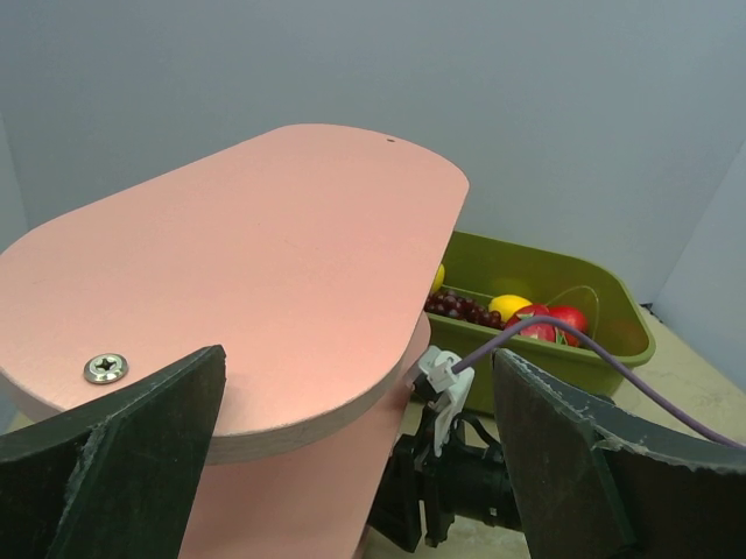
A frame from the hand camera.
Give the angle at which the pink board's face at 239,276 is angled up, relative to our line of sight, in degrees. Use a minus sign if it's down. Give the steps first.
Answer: Normal (right, down, forward): (0.16, -0.84, -0.53)
Result: 57
